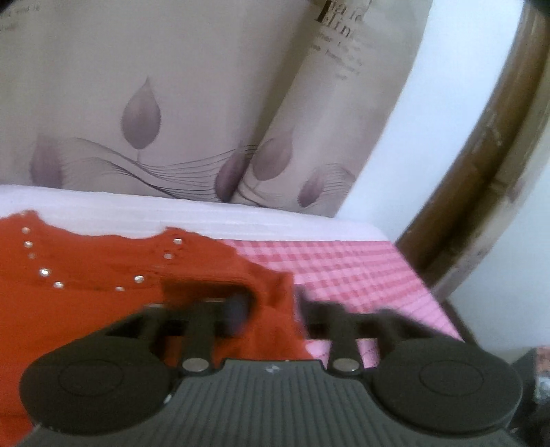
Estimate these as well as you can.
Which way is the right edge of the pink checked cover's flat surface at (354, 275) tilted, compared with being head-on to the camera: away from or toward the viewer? Away from the viewer
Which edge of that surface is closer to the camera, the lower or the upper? The lower edge
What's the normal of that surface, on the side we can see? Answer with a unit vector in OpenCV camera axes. [0.40, -0.75, -0.52]
